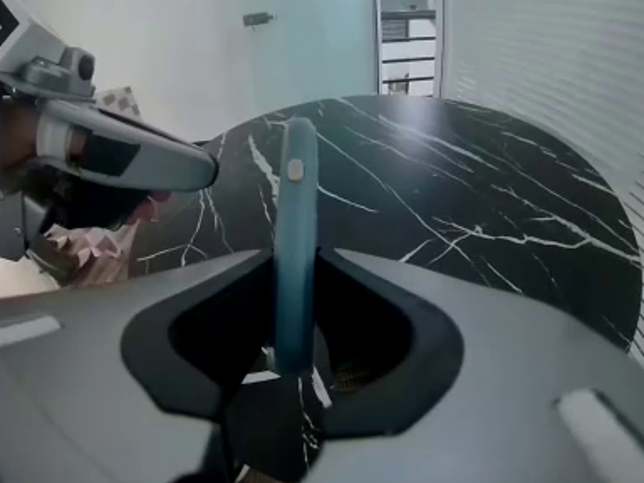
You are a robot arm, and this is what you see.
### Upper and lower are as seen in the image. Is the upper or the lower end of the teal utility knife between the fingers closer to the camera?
Lower.

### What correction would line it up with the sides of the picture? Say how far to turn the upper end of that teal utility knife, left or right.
Turn it 2° left.

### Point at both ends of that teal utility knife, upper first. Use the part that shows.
(x=299, y=117) and (x=292, y=376)

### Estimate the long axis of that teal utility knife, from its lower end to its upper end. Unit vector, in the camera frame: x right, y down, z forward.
[-0.01, -0.99, 0.14]

